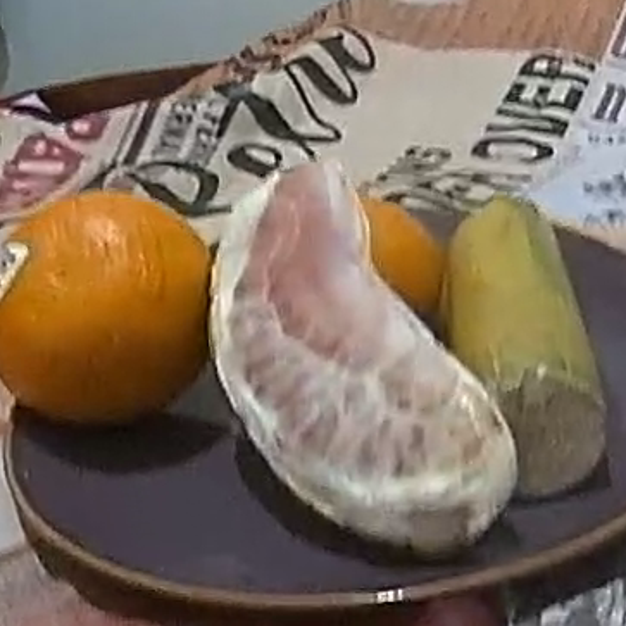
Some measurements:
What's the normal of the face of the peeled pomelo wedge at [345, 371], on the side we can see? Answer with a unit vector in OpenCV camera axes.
[-0.39, -0.42, -0.82]
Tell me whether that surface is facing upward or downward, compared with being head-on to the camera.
Up
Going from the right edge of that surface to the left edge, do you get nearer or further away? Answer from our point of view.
Further away
